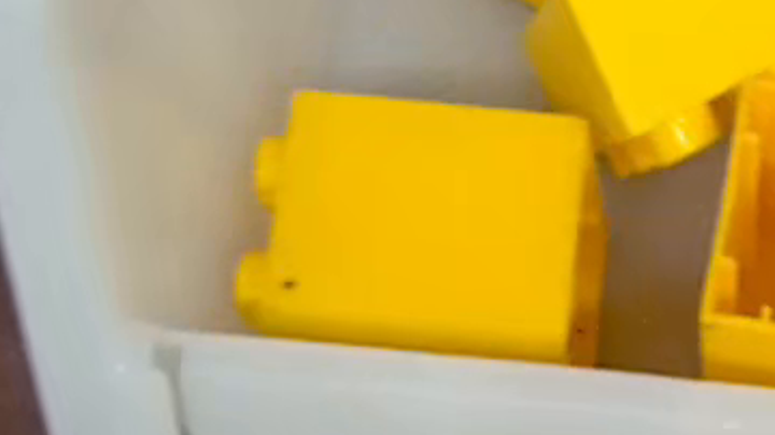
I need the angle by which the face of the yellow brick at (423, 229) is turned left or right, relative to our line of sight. 13° left
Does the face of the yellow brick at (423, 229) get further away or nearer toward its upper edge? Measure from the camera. further away
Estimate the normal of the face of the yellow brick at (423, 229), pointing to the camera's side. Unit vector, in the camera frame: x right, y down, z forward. (-0.23, -0.42, -0.88)
